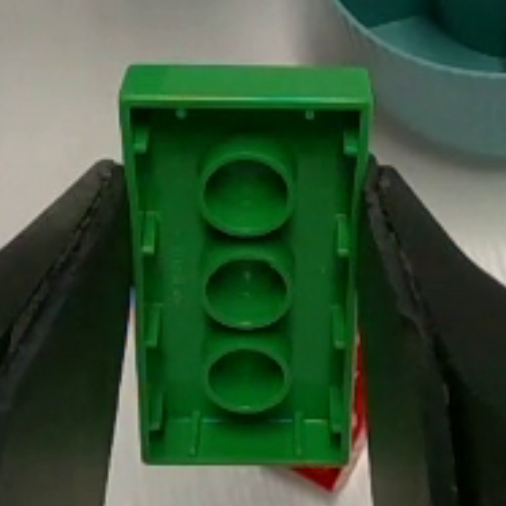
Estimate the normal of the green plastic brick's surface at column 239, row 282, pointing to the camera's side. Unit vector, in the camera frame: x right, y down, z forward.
[-0.02, 0.54, -0.84]
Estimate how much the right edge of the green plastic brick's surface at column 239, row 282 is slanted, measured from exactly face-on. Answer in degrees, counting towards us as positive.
2
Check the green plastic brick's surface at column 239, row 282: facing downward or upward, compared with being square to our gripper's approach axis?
Up.
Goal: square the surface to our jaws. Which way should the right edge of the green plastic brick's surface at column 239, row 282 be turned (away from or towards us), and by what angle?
Turn it towards us by 1 degree.
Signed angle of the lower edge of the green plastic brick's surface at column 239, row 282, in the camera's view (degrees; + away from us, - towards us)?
34
